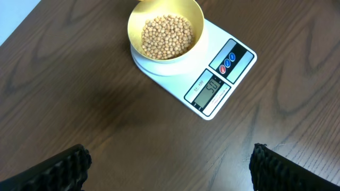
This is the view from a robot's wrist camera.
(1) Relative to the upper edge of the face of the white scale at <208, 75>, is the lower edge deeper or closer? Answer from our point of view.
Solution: closer
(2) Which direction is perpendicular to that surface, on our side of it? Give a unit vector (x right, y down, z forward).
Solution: [-0.05, -0.15, -0.99]
